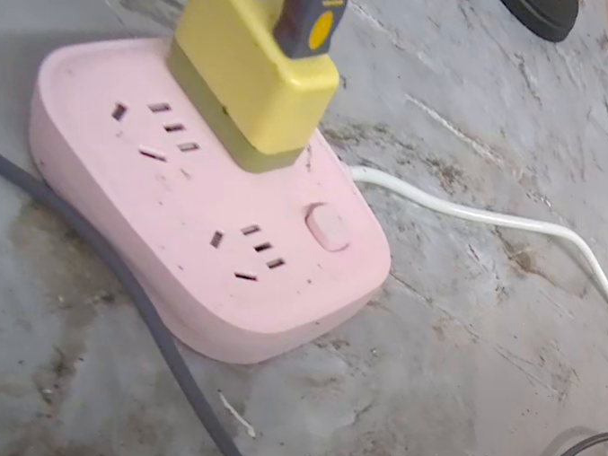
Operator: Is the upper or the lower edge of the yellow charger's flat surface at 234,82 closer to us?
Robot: The upper edge
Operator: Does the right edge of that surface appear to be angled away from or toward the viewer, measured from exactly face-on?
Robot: Toward
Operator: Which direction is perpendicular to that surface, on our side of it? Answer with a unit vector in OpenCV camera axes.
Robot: (-0.71, 0.29, -0.64)
